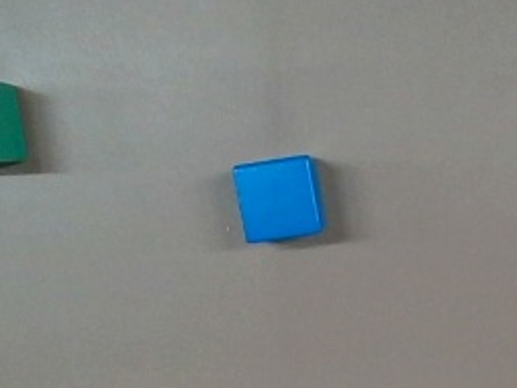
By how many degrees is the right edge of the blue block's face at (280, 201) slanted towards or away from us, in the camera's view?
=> Towards us by 9 degrees.
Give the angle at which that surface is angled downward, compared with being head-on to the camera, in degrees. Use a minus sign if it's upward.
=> 3
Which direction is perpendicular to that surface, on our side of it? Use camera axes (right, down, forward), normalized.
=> x=-0.17, y=0.05, z=-0.98
